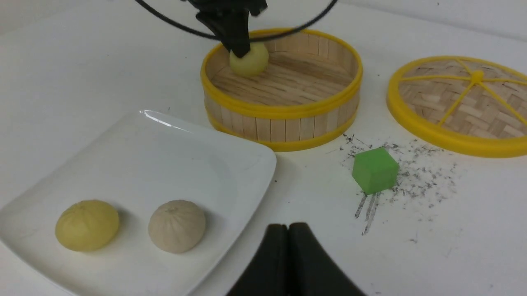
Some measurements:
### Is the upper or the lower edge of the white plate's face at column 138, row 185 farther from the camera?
Upper.

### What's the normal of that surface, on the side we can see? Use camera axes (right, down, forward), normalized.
x=-0.07, y=-0.74, z=-0.67

